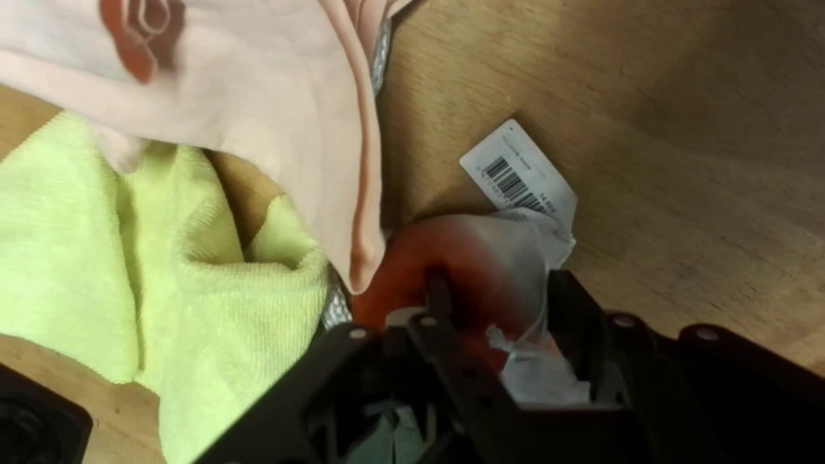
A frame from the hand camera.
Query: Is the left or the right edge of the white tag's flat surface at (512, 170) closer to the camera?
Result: Right.
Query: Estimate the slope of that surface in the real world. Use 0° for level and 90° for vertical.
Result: 20 degrees.
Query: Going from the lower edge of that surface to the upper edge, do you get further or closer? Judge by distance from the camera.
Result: Closer.
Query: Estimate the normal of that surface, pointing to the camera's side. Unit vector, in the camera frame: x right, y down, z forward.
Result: [-0.51, 0.32, -0.80]
